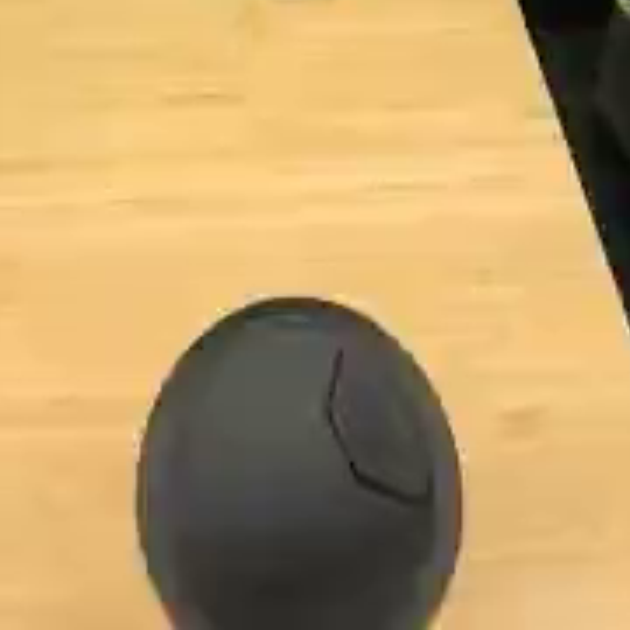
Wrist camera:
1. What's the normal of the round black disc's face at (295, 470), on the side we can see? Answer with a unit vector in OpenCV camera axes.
[0.06, -0.32, -0.94]
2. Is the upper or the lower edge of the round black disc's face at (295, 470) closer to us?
lower
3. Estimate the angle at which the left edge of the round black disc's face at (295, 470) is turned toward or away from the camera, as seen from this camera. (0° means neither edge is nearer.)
toward by 2 degrees
